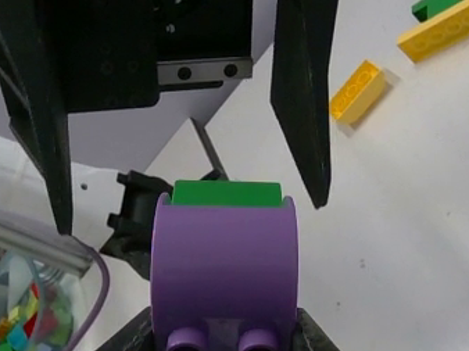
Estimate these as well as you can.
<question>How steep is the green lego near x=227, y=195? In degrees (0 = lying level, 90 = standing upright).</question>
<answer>48°</answer>
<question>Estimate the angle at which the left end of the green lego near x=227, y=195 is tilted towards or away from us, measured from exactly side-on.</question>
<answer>2° away</answer>
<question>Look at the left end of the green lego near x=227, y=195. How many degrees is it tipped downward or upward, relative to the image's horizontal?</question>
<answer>1° up</answer>
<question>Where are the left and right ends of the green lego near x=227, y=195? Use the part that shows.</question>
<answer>x=171, y=194 and x=282, y=196</answer>
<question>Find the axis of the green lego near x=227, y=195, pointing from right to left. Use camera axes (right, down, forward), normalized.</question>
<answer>(-1.00, -0.01, 0.01)</answer>
